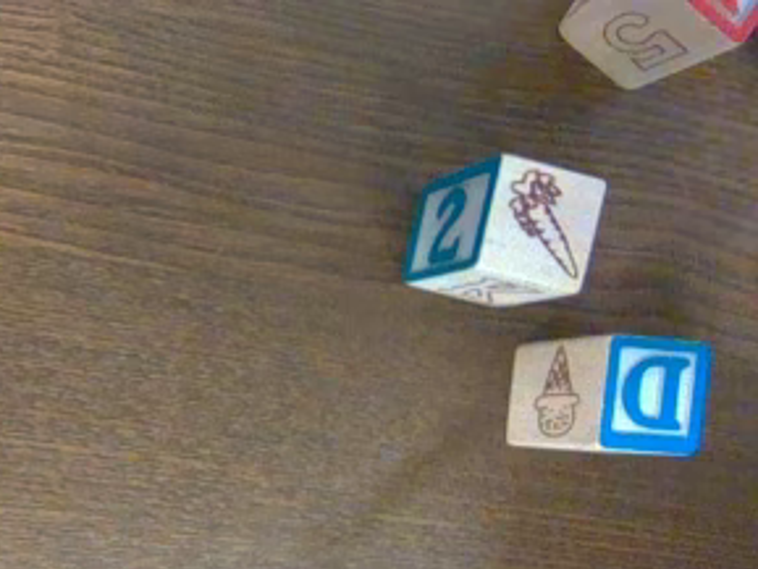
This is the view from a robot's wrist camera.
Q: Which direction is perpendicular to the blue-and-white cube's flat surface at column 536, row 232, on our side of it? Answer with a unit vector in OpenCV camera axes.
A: [0.56, -0.12, -0.82]
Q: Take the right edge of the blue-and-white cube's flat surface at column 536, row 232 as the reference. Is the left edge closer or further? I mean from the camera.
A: Closer.
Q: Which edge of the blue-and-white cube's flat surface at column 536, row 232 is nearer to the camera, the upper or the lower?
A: Lower.
